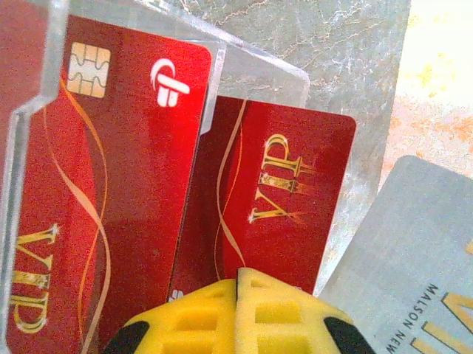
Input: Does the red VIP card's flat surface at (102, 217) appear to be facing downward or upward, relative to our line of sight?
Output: downward
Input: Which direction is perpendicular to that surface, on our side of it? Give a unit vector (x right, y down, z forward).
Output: [0.15, 0.17, -0.97]
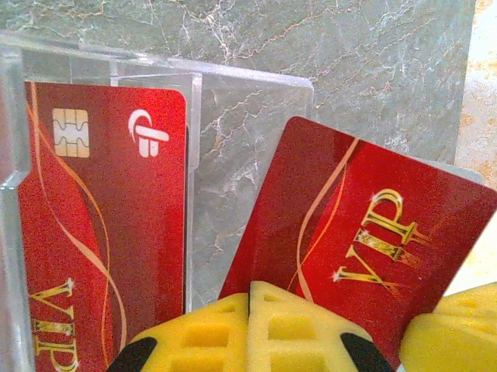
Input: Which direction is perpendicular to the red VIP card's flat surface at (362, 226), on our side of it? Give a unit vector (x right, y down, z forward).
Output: [-0.30, 0.06, -0.95]
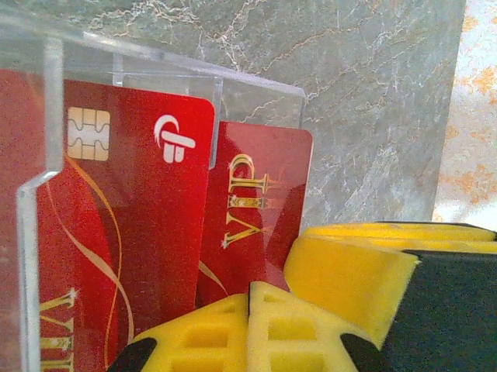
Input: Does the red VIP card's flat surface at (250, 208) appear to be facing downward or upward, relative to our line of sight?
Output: downward
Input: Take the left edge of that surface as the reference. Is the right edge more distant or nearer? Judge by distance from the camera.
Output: more distant
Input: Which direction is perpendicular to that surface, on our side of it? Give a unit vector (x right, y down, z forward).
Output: [0.31, 0.14, -0.94]
